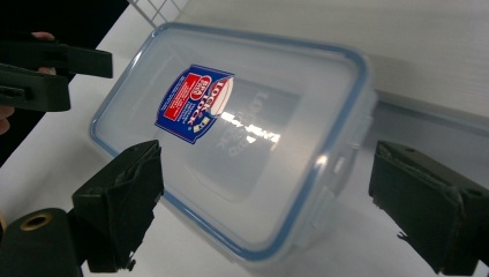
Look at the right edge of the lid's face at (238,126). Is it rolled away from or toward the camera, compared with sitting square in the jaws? toward
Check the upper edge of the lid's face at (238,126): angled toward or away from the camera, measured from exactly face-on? away
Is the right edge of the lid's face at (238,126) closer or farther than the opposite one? closer
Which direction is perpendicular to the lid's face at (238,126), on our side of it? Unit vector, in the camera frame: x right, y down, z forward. x=-0.42, y=-0.37, z=-0.83
